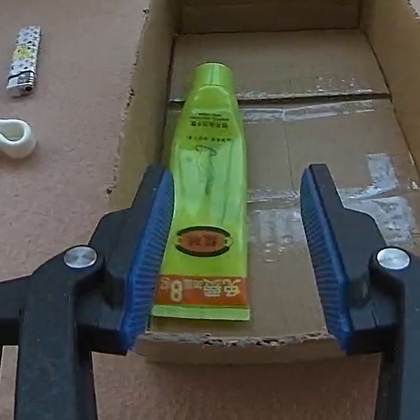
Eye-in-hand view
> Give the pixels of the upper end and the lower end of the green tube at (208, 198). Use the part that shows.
(213, 61) and (205, 334)
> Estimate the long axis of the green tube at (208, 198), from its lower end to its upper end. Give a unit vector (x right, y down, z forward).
[0.03, -0.91, 0.41]
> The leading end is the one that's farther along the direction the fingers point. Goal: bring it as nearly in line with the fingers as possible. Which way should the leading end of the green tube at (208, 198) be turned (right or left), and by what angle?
0 degrees.
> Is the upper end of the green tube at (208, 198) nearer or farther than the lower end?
Farther.
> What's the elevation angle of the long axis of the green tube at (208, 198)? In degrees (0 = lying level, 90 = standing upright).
6 degrees.
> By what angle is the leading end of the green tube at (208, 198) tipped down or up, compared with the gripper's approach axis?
Up by 32 degrees.
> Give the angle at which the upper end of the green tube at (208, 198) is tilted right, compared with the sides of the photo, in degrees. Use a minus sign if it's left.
2
